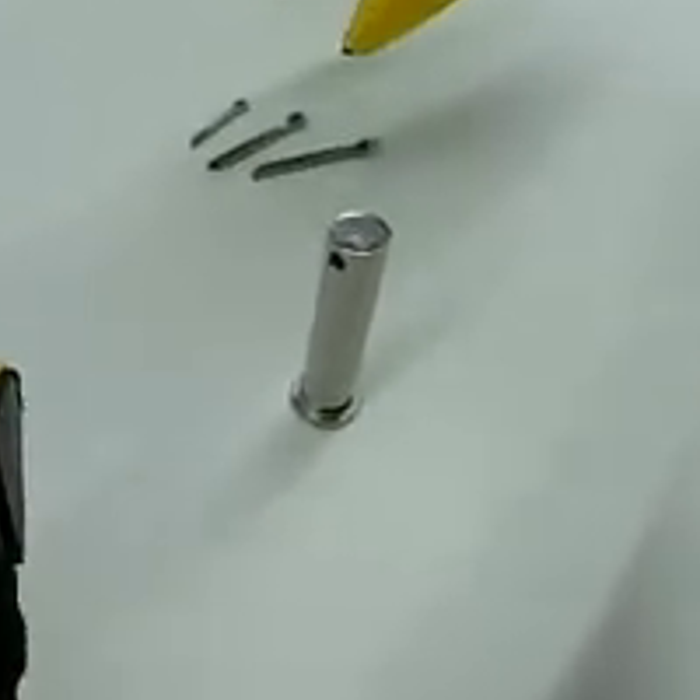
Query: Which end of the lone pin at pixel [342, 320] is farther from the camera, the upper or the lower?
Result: The lower end
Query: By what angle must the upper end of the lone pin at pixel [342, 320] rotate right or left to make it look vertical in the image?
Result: Turn it left by 14°
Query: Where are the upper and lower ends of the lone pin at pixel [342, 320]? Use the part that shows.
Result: [368, 212] and [315, 427]
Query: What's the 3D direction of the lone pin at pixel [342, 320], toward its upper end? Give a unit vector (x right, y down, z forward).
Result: x=0.17, y=-0.63, z=-0.76
